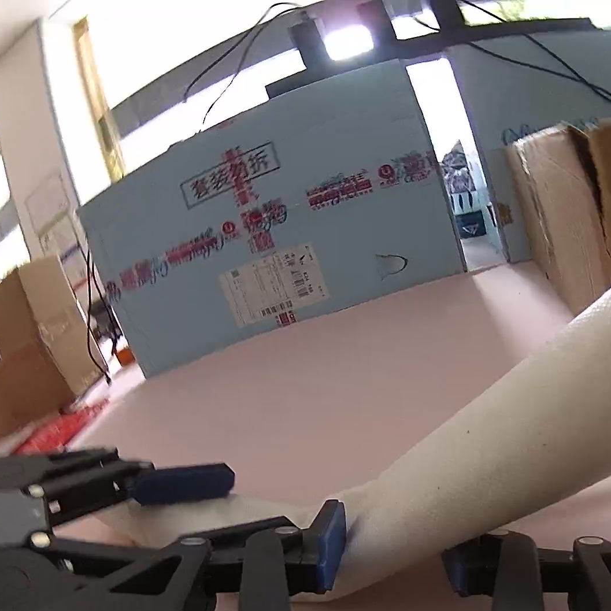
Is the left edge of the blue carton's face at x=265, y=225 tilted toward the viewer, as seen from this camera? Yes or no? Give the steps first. Normal (right, down, forward): [-0.19, 0.26, -0.95]
Result: No.
